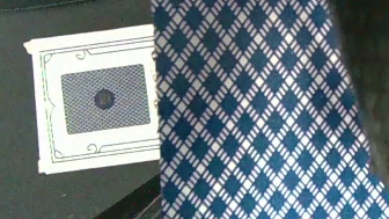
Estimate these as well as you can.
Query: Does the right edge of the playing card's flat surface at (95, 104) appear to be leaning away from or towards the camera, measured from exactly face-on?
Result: Towards.
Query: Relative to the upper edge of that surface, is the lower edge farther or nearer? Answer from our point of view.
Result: Farther.
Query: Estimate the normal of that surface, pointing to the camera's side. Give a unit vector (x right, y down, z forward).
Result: (-0.34, 0.16, -0.92)
